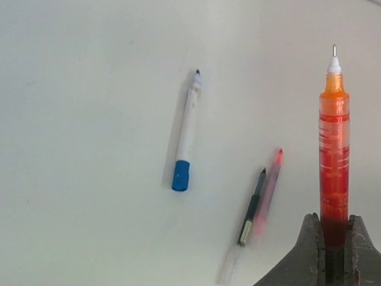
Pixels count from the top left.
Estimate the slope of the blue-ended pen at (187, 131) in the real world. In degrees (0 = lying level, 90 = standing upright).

0 degrees

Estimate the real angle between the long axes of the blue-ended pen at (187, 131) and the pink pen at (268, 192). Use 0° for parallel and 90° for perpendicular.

13 degrees

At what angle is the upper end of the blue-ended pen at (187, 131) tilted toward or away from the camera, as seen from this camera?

32 degrees away

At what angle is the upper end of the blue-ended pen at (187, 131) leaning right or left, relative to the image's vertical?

9 degrees right

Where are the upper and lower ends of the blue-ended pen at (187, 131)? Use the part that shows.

(197, 70) and (178, 191)

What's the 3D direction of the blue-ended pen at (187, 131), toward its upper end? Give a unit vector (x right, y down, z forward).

x=0.14, y=-0.86, z=0.50

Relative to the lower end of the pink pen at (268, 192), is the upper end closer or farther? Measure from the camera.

Farther

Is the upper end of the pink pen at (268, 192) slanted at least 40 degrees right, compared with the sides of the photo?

No

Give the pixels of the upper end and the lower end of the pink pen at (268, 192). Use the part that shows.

(281, 149) and (255, 236)

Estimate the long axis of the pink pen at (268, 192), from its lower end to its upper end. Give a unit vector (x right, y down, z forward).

x=0.35, y=-0.80, z=0.49

